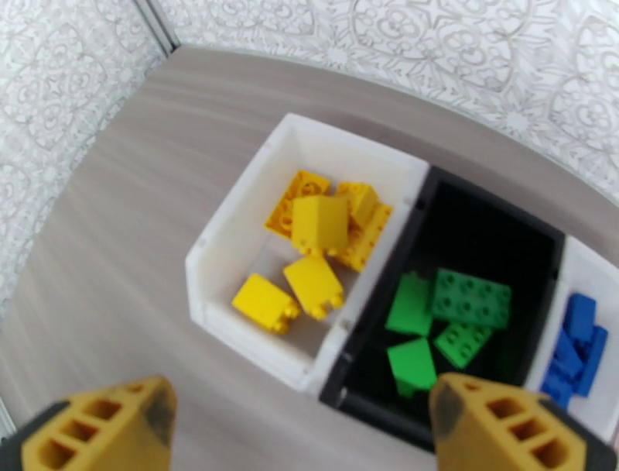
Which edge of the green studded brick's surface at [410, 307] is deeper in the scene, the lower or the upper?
upper

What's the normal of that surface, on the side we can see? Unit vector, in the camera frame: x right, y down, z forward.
x=-0.17, y=-0.37, z=-0.92

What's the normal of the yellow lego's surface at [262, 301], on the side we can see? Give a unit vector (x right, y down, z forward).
x=-0.16, y=-0.36, z=-0.92

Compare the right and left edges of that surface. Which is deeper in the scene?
left

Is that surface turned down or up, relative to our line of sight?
up

